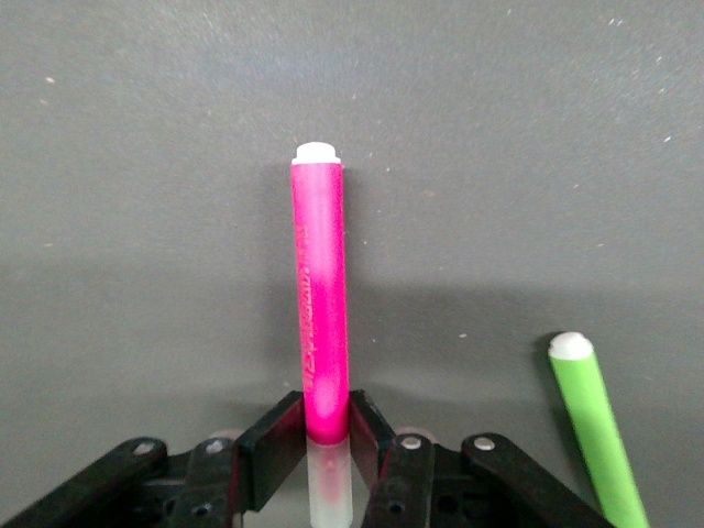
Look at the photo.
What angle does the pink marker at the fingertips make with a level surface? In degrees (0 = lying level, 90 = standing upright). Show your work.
Ends: upper (315, 142); lower (328, 445)
Axis, lower to upper (right, down, forward): x=-0.03, y=-0.98, z=-0.21
Up: x=0.01, y=0.19, z=-0.98
Result: 1 deg
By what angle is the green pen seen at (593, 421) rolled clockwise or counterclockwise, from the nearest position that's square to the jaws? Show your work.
Ends: lower (630, 527); upper (563, 333)
Axis, upper to lower (right, down, forward): x=0.39, y=0.91, z=0.17
Fingers: x=0.01, y=-0.08, z=1.00
Result: counterclockwise by 22 deg
